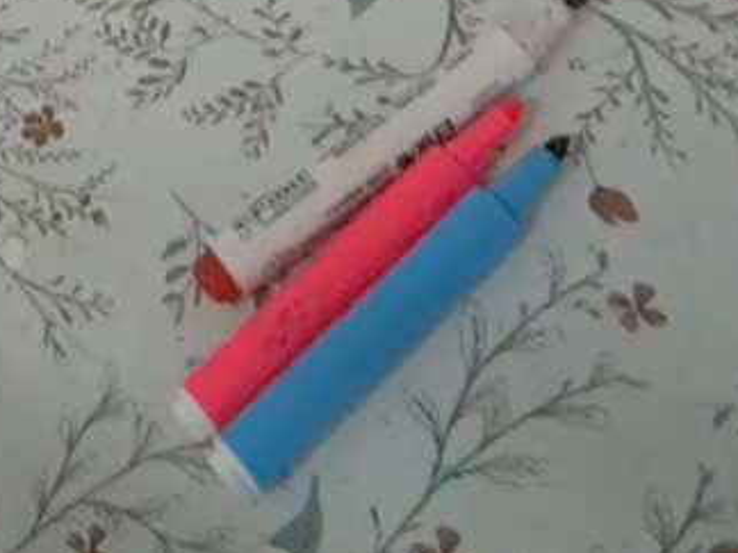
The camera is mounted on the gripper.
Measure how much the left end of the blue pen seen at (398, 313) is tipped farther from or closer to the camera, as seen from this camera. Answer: Closer by 11 degrees
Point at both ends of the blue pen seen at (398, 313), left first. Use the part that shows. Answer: (229, 481) and (572, 141)
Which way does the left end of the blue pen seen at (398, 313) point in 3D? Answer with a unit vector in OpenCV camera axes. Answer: (-0.71, 0.68, -0.19)
